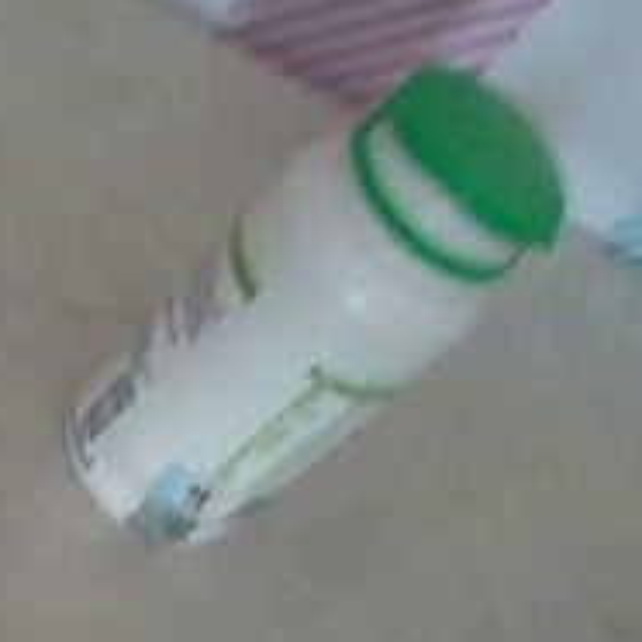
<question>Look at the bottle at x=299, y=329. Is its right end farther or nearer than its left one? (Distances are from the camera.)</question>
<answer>Nearer</answer>
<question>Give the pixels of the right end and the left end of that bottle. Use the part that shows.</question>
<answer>x=523, y=115 and x=107, y=512</answer>
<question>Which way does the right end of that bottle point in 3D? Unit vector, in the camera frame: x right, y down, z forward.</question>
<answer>x=0.66, y=-0.62, z=-0.42</answer>
